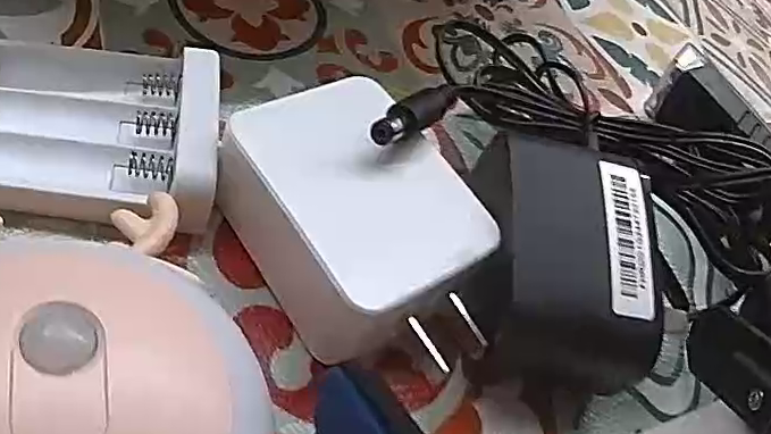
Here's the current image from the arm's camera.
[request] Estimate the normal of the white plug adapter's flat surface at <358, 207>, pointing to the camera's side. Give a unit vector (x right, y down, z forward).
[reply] x=0.35, y=-0.57, z=-0.74
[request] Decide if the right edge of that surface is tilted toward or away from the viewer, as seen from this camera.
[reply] away
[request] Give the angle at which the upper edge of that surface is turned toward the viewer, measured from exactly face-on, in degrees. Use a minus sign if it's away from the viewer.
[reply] -38
